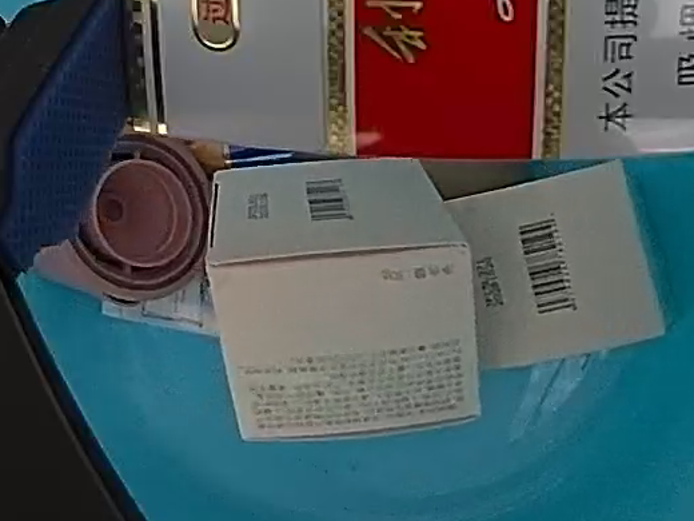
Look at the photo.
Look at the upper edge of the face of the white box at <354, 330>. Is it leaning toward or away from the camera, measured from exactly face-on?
toward
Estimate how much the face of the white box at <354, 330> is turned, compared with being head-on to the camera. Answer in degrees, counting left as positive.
-7
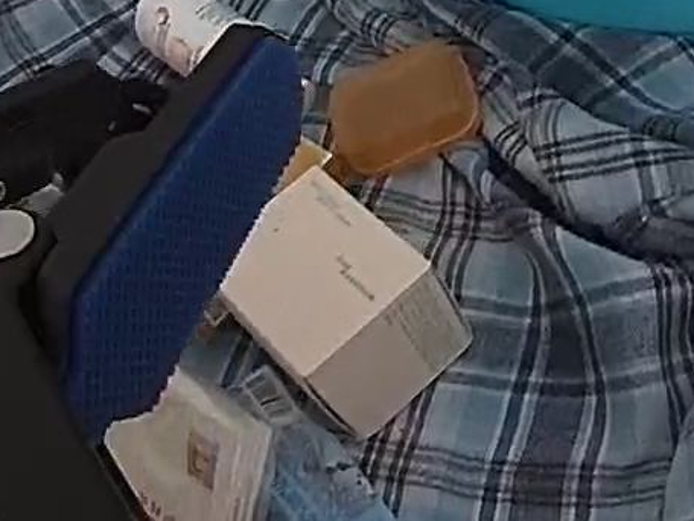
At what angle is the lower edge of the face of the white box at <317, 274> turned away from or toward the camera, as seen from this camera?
toward by 30 degrees
